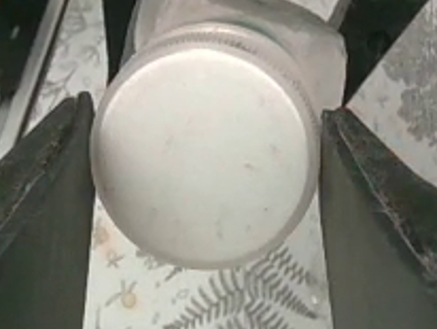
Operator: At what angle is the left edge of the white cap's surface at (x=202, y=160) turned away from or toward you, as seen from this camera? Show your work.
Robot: Normal (right, down, forward): [-0.07, 0.27, -0.96]
Result: away from me by 5°
